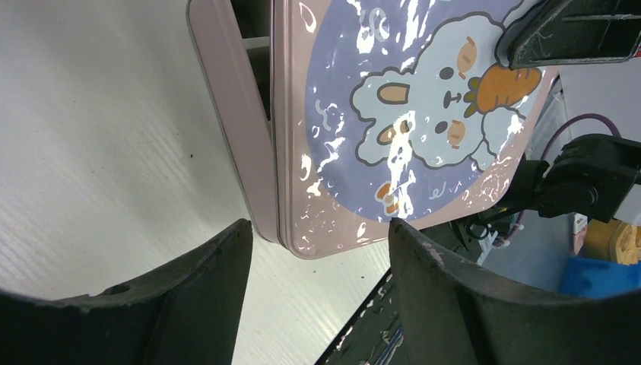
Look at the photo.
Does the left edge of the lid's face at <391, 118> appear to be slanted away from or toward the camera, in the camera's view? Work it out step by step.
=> Normal (right, down, forward): x=0.41, y=0.42, z=-0.81
Result: Toward the camera
